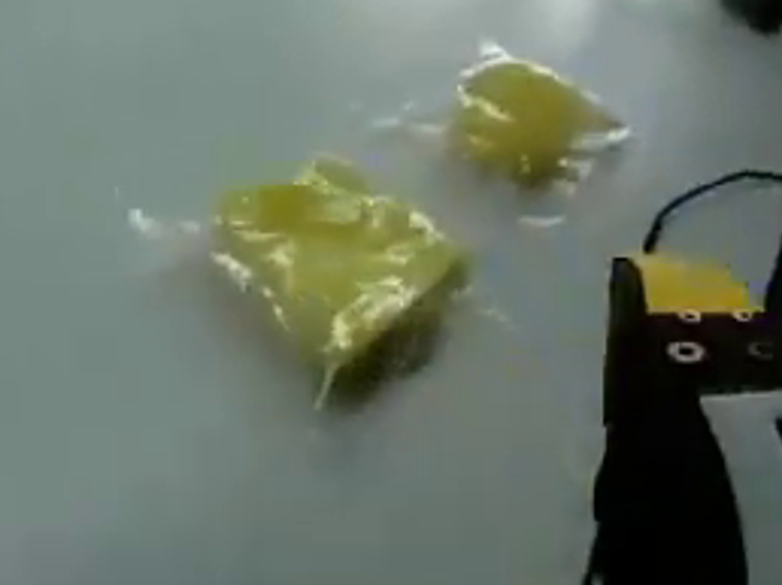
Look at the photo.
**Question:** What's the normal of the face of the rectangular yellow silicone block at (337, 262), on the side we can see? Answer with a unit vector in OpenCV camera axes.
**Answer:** [0.28, -0.58, -0.77]

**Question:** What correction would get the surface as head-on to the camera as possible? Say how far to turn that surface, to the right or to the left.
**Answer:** turn it left by 17°

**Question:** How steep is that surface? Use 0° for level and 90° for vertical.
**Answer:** 2°

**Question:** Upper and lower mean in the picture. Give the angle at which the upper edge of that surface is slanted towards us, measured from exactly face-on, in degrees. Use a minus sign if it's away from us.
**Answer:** -39

